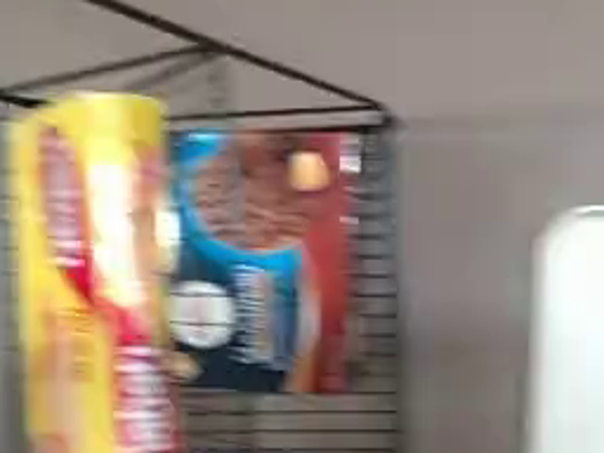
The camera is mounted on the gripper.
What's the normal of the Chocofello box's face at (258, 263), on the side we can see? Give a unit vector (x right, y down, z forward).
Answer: (-0.24, -0.03, -0.97)
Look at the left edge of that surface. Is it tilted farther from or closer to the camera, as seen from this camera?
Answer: farther from the camera
